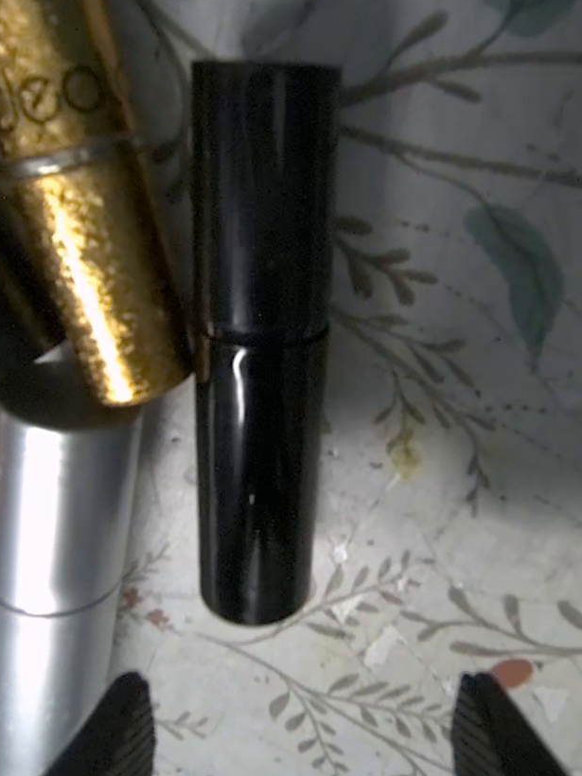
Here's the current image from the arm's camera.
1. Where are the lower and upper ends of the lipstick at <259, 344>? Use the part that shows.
<251, 625> and <266, 62>
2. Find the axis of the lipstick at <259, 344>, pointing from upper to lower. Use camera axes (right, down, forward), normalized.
[-0.04, 0.92, 0.40]
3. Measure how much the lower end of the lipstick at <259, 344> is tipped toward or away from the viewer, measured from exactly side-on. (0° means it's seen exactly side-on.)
away by 23°
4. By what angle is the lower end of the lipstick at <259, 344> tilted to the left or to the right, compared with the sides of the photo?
left by 1°
